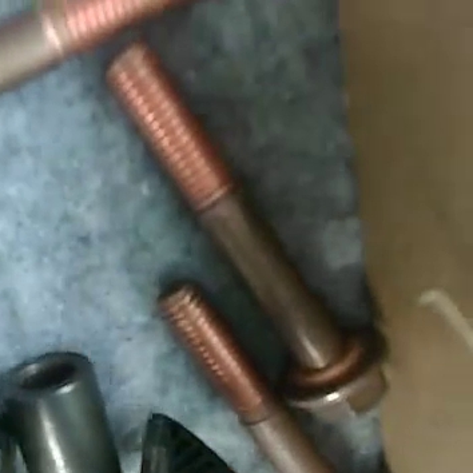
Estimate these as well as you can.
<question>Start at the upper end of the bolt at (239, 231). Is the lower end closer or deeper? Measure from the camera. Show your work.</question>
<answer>Ends: lower (364, 411); upper (119, 55)
Axis, upper to lower (right, down, forward): [0.53, 0.79, 0.31]
Result: deeper</answer>
